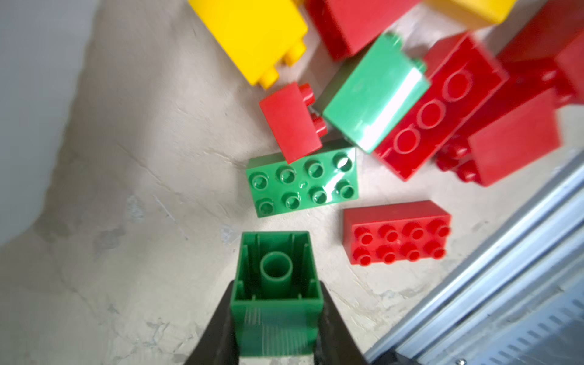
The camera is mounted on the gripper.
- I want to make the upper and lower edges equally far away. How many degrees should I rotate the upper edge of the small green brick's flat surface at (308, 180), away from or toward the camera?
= Turn it 21° away from the camera
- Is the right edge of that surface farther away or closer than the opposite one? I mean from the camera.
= Farther away
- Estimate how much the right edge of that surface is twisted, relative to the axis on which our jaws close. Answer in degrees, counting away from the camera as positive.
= 2
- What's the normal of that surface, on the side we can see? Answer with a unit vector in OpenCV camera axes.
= x=0.09, y=0.36, z=-0.93
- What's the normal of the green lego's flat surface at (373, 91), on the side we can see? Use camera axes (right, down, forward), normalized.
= x=0.04, y=0.38, z=-0.92
